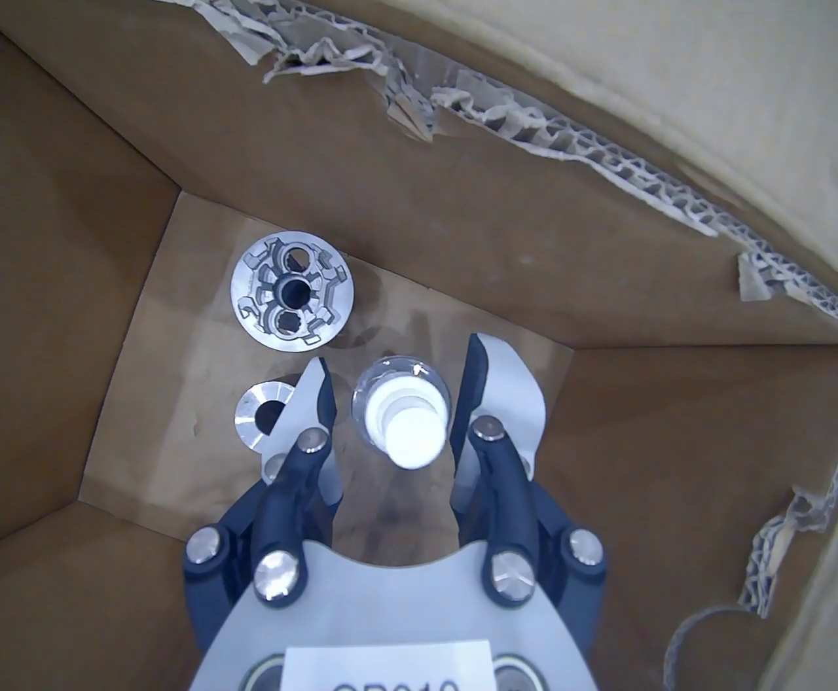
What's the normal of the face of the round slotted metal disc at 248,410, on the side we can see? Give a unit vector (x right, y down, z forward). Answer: [0.04, -0.05, -1.00]
